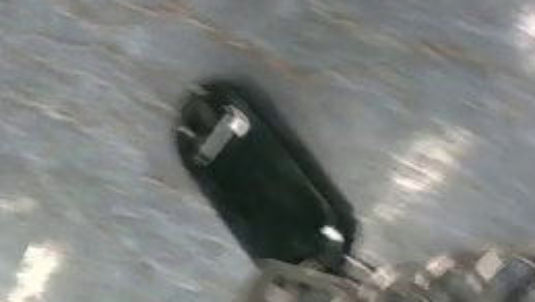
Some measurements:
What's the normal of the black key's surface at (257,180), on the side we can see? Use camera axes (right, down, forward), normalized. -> (-0.53, -0.03, -0.85)
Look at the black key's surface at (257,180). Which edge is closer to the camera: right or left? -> Right.
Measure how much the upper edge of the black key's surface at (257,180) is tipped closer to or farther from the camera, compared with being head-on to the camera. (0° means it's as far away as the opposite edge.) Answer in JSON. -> {"direction": "none", "degrees": 0}
